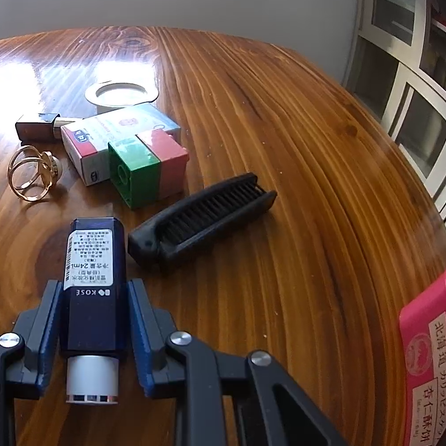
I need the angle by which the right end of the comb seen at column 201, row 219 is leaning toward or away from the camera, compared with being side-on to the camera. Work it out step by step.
Ends: right column 271, row 180; left column 129, row 255
Axis, left to right (right, down, forward): [0.70, -0.39, 0.60]
Result: Away from the camera by 37°.

